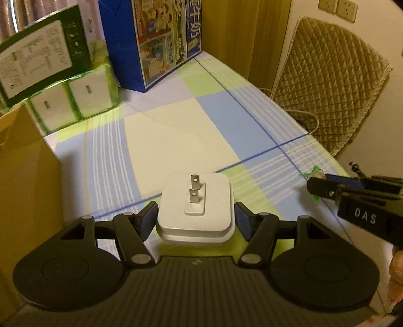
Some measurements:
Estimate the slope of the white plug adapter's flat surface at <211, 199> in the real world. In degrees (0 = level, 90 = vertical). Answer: 7°
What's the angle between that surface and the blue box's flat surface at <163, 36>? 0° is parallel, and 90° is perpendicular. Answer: 87°
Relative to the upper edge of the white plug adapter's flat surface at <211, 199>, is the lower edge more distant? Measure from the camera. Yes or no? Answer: no
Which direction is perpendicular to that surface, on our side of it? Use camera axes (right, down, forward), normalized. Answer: x=0.01, y=-0.69, z=-0.73
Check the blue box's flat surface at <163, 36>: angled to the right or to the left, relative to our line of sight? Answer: right
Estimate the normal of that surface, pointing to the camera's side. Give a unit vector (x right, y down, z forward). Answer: x=0.90, y=0.36, z=-0.26
